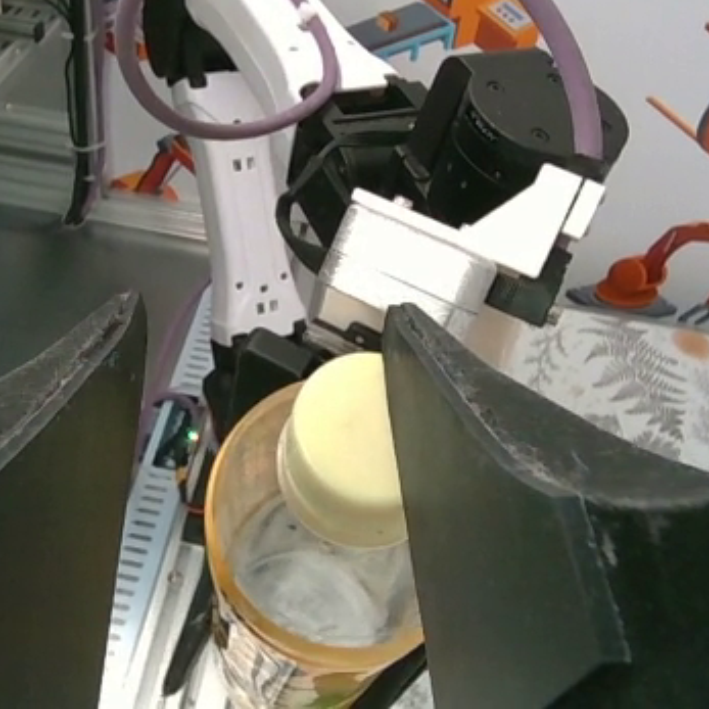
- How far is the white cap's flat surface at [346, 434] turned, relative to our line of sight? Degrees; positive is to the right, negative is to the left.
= 9
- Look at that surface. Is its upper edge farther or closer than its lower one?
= farther
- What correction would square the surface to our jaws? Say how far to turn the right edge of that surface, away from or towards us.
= turn it towards us by 4°
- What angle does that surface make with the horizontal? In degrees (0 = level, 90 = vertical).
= 12°
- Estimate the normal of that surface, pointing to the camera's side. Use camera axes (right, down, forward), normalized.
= [0.14, -0.49, -0.86]
